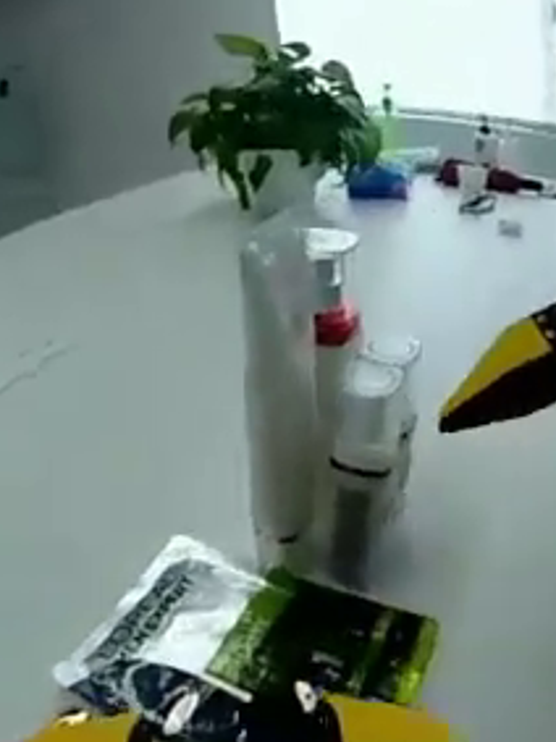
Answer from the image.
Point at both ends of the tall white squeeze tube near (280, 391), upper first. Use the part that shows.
(271, 219) and (283, 564)

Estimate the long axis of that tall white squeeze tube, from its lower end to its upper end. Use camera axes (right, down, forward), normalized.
(-0.03, -0.88, -0.47)

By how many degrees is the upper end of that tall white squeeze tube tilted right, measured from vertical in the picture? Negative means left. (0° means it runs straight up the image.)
-2

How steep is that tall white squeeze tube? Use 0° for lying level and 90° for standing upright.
89°

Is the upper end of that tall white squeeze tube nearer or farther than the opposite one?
nearer

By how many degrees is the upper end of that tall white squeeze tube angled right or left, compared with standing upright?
0°

